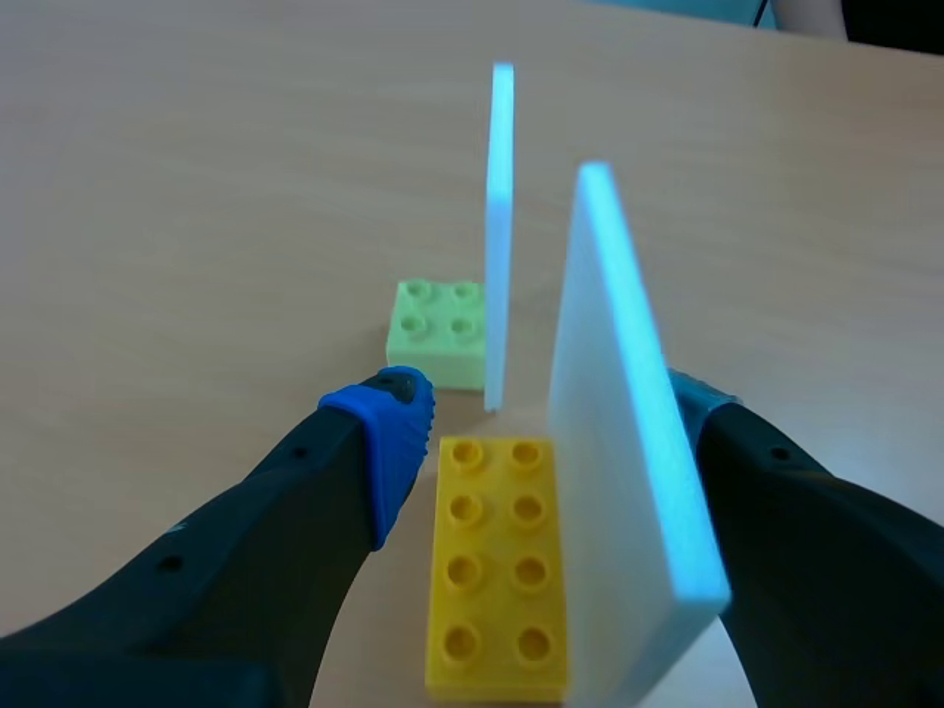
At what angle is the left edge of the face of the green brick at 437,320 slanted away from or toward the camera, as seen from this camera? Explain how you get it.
Normal (right, down, forward): x=-0.01, y=-0.58, z=-0.82
Result: away by 4 degrees
